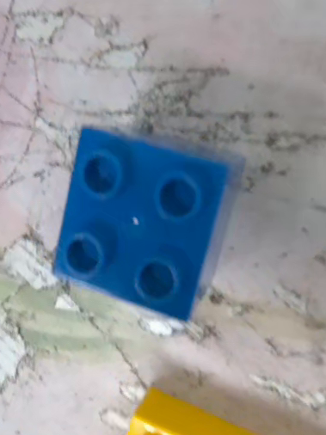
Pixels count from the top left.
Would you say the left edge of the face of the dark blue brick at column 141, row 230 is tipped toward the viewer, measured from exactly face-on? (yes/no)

No

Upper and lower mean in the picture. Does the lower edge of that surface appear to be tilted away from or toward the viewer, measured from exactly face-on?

Away

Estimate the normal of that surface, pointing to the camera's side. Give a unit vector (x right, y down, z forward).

x=-0.14, y=0.12, z=-0.98

